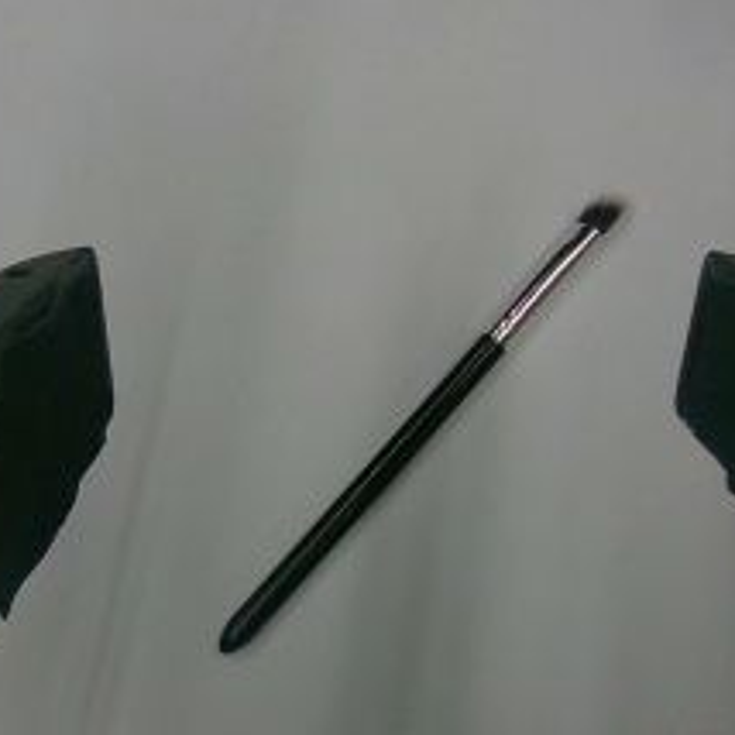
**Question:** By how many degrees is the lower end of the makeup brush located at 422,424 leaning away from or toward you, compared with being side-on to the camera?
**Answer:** Toward by 6°

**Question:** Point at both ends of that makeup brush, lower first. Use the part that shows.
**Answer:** 223,652 and 616,200

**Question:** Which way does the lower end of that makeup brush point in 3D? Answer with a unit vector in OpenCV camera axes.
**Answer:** x=-0.66, y=0.74, z=-0.10

